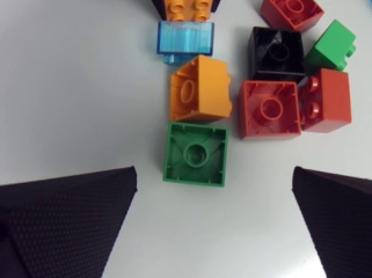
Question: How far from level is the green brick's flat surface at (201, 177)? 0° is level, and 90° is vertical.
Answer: 4 deg

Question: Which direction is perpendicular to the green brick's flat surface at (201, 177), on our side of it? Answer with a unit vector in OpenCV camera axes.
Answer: (-0.03, -0.08, -1.00)

